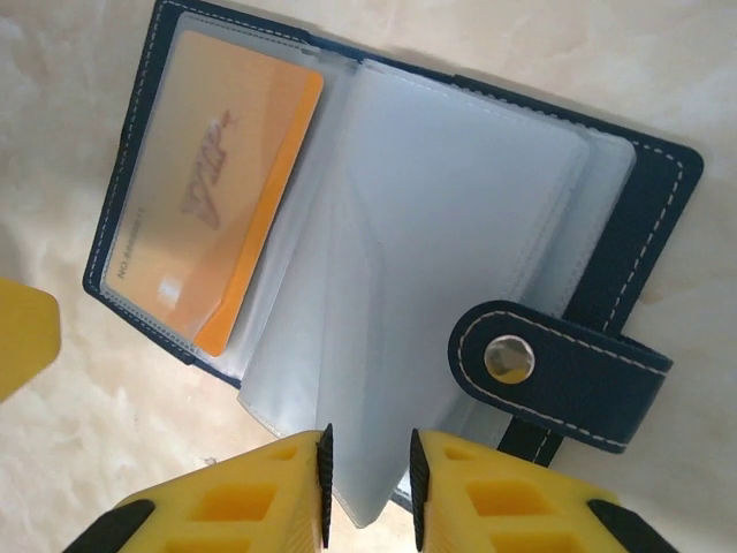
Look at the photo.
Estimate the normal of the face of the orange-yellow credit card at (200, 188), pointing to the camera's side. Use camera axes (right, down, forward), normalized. x=-0.42, y=0.01, z=-0.91
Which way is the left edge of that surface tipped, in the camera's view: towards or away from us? away from us
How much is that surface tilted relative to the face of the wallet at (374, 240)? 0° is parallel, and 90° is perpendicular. 3°
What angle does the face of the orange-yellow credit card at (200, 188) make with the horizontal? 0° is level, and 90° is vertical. 2°
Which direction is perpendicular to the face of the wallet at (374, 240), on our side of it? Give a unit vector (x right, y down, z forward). x=-0.45, y=-0.02, z=-0.90
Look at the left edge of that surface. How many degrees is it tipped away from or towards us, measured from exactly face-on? 26° away from us
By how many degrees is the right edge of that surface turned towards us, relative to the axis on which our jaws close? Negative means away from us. 27
